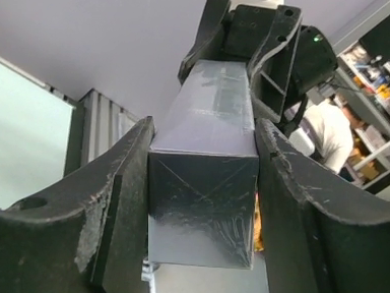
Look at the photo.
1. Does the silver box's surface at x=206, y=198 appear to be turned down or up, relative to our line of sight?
Down
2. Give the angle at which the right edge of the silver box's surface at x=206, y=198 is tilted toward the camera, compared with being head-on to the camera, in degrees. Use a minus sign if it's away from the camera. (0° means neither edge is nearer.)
4
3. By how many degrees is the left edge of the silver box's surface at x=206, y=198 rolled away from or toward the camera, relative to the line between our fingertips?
3 deg away
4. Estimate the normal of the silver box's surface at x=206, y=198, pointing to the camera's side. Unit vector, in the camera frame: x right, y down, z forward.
[-0.09, 0.19, -0.98]
